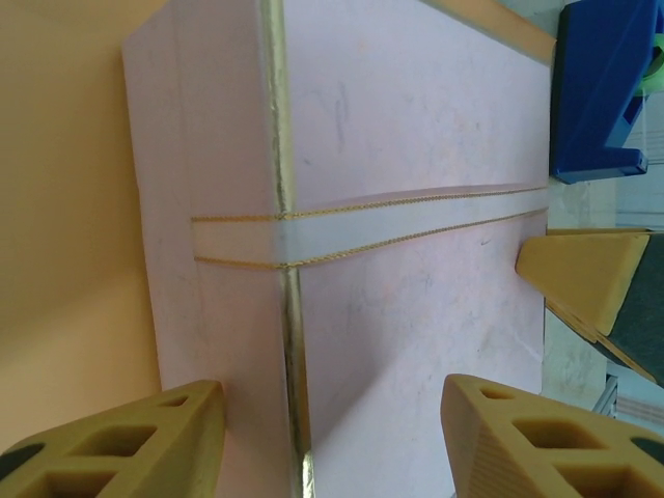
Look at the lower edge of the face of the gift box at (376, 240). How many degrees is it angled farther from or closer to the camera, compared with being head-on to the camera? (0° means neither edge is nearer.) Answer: 6° farther from the camera
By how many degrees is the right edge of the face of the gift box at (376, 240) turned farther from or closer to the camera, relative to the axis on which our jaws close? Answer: 46° farther from the camera
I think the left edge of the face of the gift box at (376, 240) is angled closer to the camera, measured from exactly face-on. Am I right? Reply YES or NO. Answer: YES
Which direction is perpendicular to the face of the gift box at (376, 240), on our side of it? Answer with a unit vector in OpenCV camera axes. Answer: [0.72, 0.07, -0.69]
